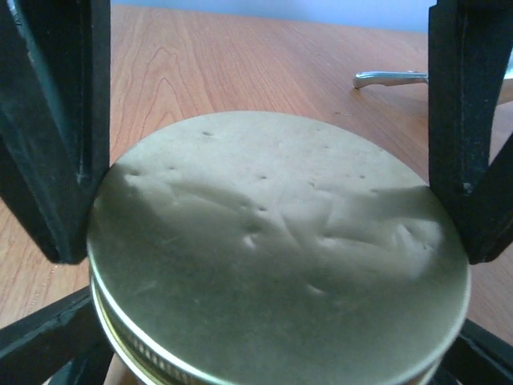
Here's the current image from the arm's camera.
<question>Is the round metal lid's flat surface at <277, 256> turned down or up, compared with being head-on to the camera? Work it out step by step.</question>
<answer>Normal (right, down, forward): (0.09, -0.70, -0.70)
Result: up</answer>
